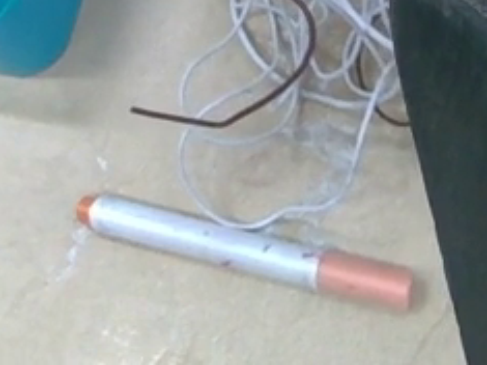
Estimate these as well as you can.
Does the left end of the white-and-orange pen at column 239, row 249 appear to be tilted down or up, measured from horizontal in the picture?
up

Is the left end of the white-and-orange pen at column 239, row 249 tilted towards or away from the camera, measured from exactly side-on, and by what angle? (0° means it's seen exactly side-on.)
16 deg away

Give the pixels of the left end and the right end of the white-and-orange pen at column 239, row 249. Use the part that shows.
column 76, row 208 and column 411, row 292

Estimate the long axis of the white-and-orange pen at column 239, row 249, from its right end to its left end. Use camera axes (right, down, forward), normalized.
[-0.94, -0.19, 0.27]

